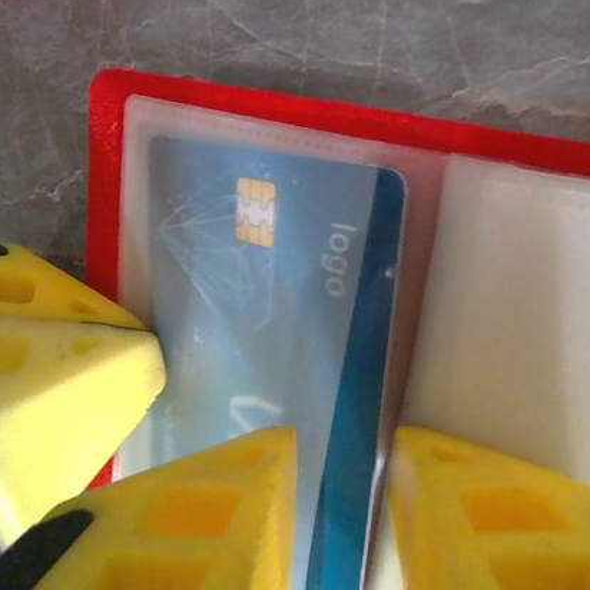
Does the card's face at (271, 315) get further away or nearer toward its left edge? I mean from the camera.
Further away
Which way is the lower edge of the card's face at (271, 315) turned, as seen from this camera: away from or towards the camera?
Away from the camera
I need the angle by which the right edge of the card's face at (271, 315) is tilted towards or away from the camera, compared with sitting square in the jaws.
Towards the camera by 29°
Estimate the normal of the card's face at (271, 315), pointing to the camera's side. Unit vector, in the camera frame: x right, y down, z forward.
x=-0.56, y=0.22, z=-0.80
